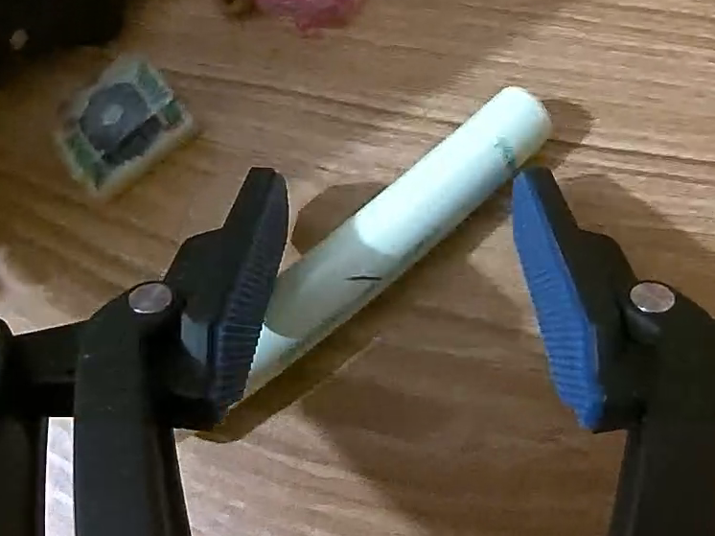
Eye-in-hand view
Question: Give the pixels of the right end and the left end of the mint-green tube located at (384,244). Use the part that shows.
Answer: (535,96) and (225,381)

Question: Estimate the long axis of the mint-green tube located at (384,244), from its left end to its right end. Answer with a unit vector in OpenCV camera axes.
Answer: (0.73, -0.68, 0.07)

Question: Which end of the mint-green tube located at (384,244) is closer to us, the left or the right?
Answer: the left end

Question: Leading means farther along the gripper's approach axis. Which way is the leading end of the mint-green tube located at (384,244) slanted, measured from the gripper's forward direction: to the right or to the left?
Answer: to the right

